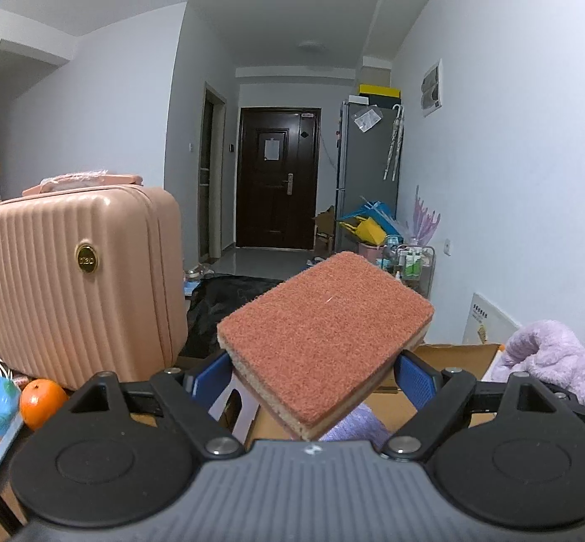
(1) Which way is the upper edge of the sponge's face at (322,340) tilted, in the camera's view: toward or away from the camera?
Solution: Away.
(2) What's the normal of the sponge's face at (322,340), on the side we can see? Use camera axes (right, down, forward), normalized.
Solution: [0.01, -0.77, -0.63]
